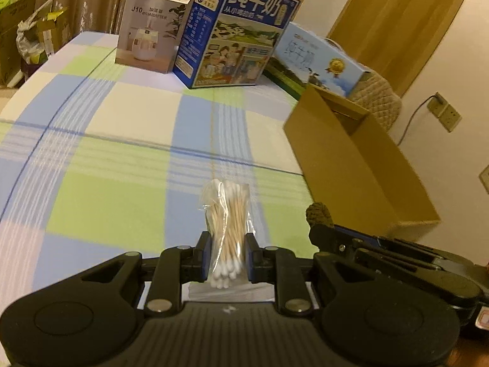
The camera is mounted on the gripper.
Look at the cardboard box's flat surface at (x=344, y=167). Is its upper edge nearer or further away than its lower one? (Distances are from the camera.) further away
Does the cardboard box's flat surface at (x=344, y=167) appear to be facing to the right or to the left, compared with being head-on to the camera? to the left
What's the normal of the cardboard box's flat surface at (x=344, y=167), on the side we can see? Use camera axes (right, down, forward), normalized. [-0.92, -0.08, -0.39]
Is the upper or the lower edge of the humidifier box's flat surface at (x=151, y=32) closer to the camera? the upper edge
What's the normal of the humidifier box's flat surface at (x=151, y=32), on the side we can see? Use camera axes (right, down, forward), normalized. [0.08, 0.78, -0.62]
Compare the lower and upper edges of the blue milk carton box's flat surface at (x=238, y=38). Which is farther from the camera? the lower edge
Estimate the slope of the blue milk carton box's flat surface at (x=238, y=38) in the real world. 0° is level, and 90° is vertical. 90°
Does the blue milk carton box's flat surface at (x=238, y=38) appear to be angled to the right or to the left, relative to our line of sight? to the right
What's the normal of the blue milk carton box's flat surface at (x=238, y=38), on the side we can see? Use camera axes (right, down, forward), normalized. [0.59, 0.75, -0.30]
